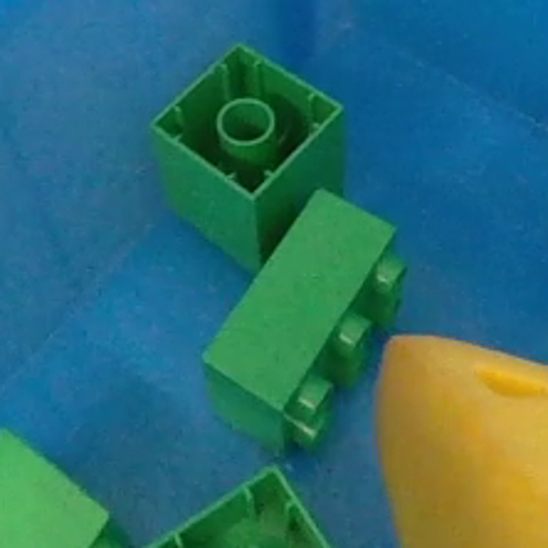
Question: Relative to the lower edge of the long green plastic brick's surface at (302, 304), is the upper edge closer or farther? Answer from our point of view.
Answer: farther

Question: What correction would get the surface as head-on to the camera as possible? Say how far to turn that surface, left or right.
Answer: turn it left by 1 deg

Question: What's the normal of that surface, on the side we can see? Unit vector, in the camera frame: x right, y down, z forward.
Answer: x=0.00, y=-0.43, z=-0.90

